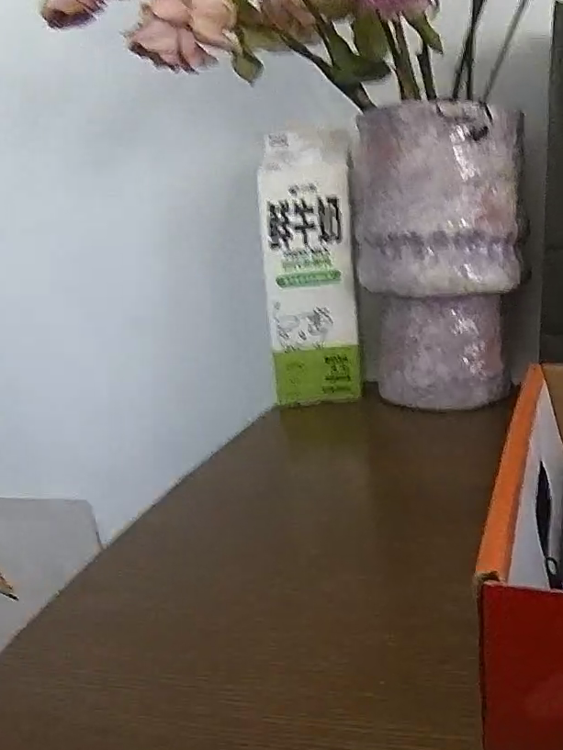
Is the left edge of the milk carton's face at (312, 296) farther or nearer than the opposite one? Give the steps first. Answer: Normal (right, down, forward): [-0.20, 0.24, -0.95]
Result: Farther
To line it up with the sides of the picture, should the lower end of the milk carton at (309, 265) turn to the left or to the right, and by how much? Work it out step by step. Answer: Ends: lower (318, 401); upper (305, 130)
Result: Turn it to the left by 3°
